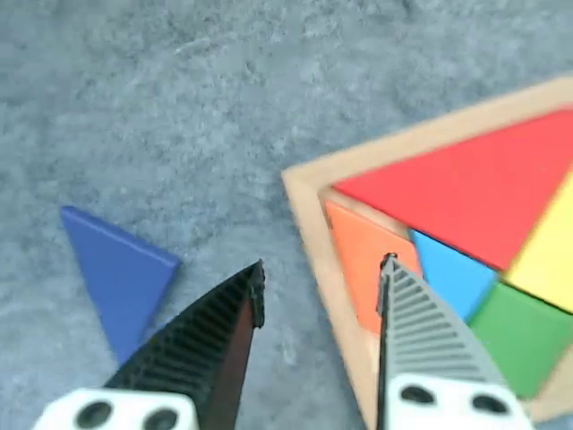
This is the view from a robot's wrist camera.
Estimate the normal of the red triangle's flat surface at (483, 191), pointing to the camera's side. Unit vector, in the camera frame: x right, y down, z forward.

[-0.05, 0.13, -0.99]

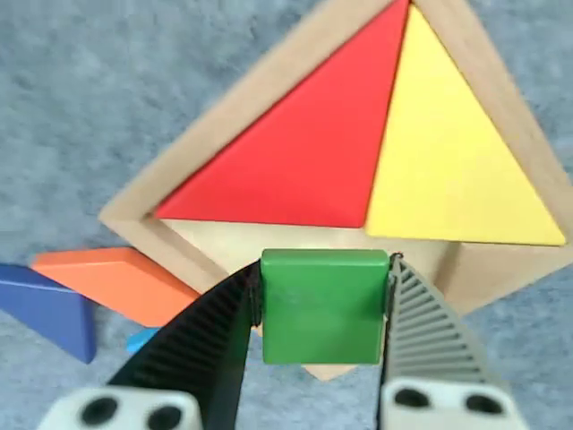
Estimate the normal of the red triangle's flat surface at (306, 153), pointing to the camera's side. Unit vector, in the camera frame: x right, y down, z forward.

[-0.03, 0.56, -0.83]

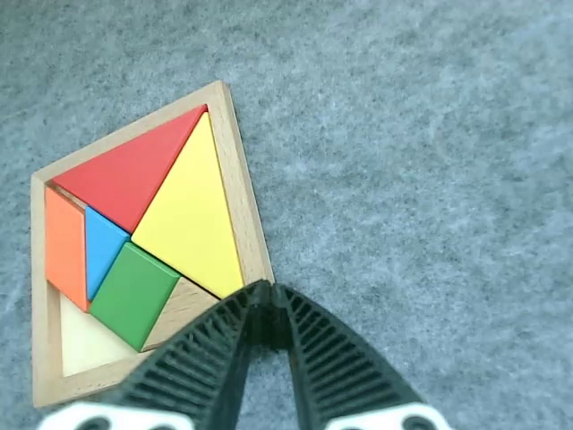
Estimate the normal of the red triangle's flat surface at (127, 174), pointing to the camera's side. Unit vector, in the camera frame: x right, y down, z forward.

[-0.37, -0.29, -0.88]

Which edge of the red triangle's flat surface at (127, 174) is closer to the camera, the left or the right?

The right edge

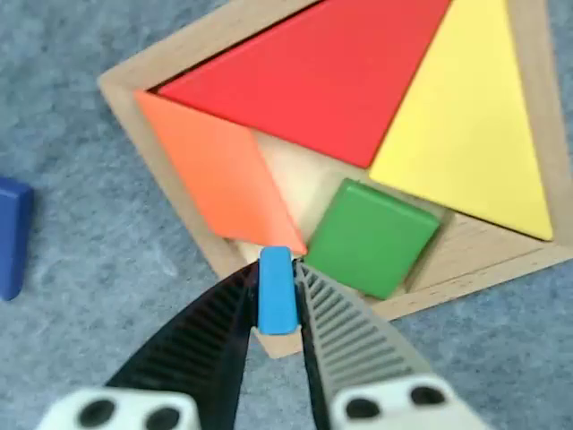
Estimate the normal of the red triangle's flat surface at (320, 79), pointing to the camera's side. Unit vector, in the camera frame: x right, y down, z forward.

[-0.05, 0.42, -0.91]

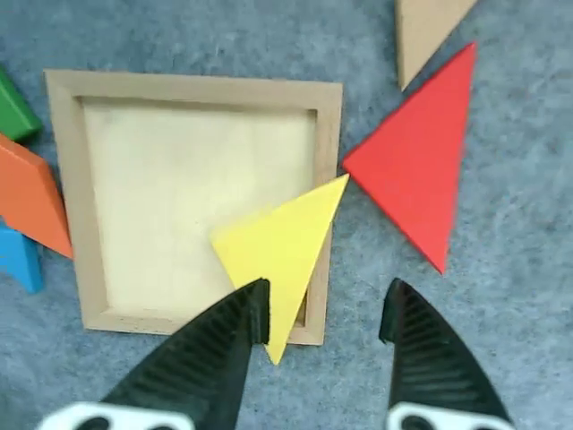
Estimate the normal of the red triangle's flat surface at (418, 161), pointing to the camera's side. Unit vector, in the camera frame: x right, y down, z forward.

[-0.05, 0.26, -0.97]

